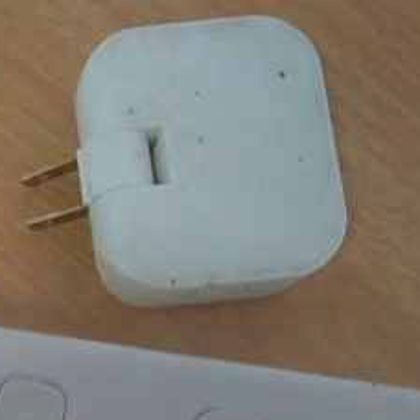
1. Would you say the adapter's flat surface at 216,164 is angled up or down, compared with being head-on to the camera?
up
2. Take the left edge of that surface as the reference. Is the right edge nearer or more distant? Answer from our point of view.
more distant
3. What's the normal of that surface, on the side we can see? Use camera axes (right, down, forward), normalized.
x=0.30, y=-0.37, z=-0.88
